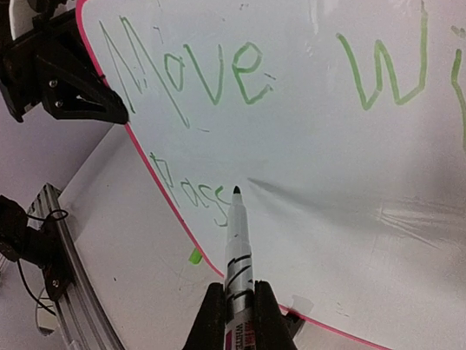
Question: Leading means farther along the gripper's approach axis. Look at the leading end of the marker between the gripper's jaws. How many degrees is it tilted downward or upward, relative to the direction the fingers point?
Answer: 1 degree up

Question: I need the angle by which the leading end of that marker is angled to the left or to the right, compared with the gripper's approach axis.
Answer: 1 degree left

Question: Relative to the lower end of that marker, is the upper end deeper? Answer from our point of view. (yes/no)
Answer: Yes

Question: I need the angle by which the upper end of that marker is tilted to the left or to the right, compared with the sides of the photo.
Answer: 2 degrees left

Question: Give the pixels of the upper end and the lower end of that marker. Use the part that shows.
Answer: 237,187 and 241,349

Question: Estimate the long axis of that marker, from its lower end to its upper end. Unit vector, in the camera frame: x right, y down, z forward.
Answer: [0.00, -0.55, 0.83]

